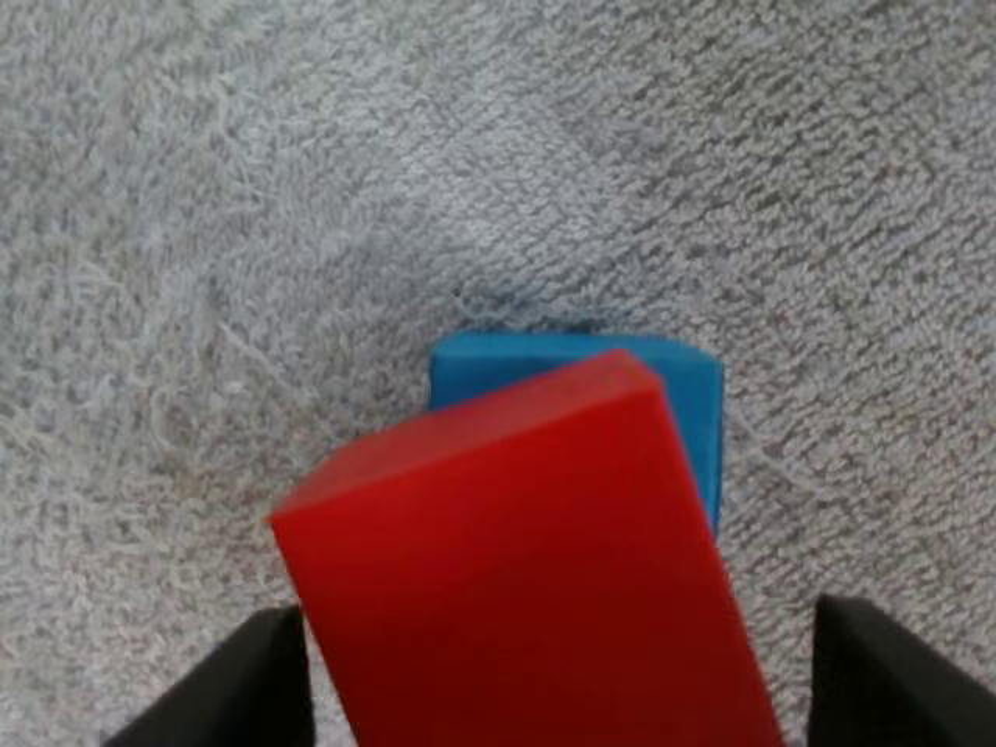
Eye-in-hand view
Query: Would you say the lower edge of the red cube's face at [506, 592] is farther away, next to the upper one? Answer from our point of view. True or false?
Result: True.
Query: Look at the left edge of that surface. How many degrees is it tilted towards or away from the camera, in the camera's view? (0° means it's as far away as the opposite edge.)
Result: Towards the camera by 7 deg.
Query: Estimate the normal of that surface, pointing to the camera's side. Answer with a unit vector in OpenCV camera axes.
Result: x=0.10, y=0.12, z=-0.99
